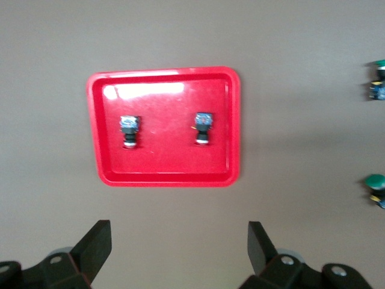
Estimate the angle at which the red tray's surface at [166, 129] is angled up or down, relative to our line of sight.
Down by 10 deg.

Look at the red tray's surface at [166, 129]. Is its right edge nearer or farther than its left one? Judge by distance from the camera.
Nearer.

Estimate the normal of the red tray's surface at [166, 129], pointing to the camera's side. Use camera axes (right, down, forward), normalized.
[-0.10, 0.23, -0.97]

